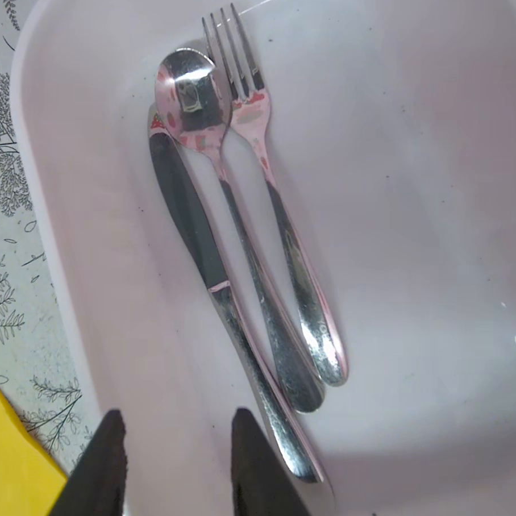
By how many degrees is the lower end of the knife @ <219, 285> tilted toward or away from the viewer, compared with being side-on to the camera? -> toward by 1 deg
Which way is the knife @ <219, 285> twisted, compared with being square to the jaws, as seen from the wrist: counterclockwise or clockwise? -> CCW
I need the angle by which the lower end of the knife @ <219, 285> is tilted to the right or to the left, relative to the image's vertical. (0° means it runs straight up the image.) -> right by 23 deg
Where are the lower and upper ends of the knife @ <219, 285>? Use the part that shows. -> <307, 489> and <146, 115>
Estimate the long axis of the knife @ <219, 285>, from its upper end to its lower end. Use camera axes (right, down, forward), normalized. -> x=0.43, y=0.90, z=-0.03
